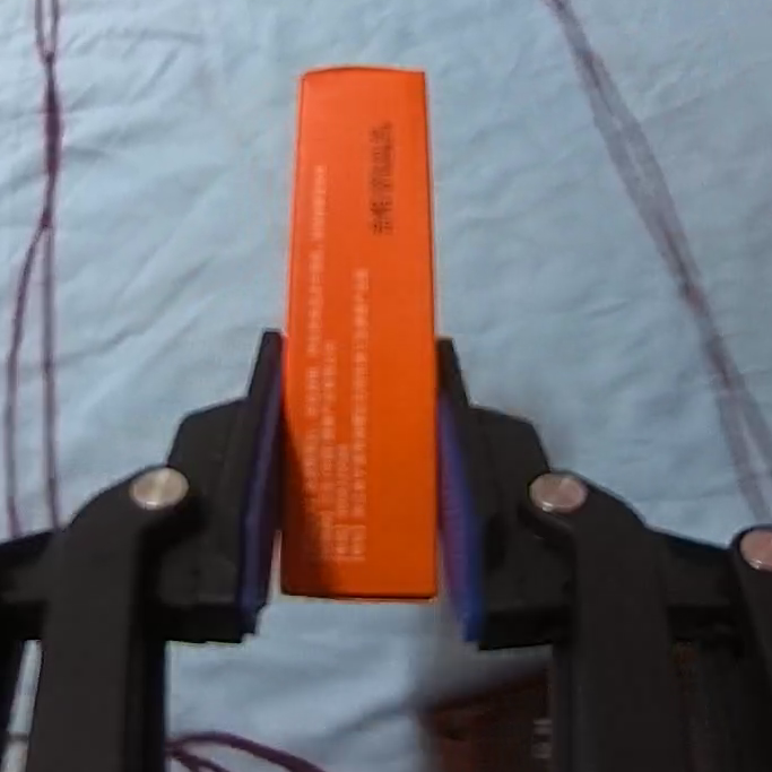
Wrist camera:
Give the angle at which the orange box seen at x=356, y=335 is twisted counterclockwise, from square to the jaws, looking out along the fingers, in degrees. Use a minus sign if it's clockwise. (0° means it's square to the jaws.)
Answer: 0
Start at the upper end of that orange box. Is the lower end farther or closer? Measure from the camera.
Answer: Closer.
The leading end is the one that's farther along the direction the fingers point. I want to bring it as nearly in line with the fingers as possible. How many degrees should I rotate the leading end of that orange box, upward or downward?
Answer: Turn it down by 50°.
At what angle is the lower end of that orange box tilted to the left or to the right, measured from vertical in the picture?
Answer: 0°.
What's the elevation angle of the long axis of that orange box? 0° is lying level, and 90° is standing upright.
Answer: 6°.
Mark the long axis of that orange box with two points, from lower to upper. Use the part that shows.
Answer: x=356, y=603 and x=356, y=66
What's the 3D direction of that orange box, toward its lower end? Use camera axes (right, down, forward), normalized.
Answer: x=0.01, y=0.99, z=-0.17
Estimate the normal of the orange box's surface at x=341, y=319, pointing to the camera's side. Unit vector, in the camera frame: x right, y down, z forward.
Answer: x=0.02, y=-0.17, z=-0.99
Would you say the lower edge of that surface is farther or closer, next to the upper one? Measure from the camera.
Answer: Closer.
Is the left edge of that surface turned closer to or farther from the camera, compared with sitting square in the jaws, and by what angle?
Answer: Farther by 2°.
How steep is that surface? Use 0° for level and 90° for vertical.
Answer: 8°.
